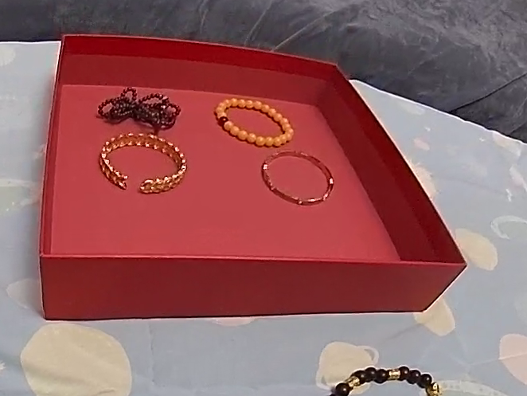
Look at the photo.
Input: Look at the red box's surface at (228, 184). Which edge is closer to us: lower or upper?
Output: the lower edge
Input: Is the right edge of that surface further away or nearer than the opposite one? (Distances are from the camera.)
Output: further away
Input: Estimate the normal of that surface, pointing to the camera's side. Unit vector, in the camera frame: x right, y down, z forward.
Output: (0.30, -0.72, -0.63)
